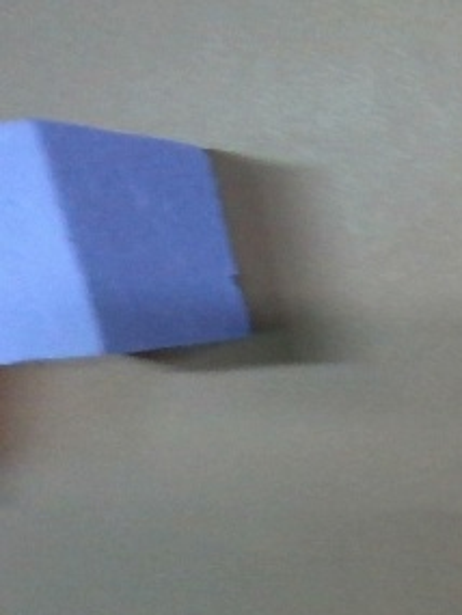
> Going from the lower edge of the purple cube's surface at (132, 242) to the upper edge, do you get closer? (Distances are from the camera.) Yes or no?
no
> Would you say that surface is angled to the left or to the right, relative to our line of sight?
to the right
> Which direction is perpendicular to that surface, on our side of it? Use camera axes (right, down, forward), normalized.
(0.77, -0.14, -0.63)
